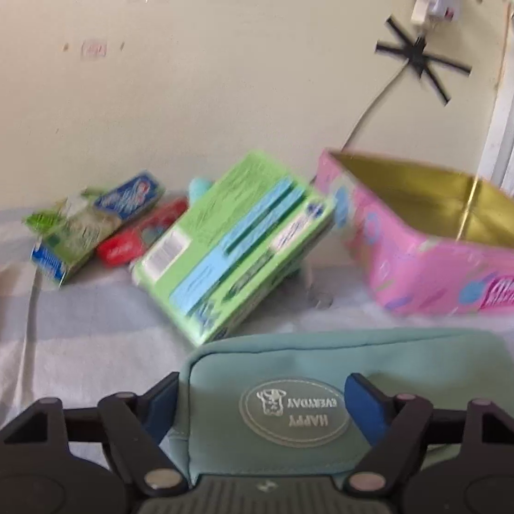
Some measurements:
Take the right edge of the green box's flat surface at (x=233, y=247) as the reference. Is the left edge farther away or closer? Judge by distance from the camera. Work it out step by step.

Normal (right, down, forward): (-0.27, -0.30, -0.91)
Result: farther away

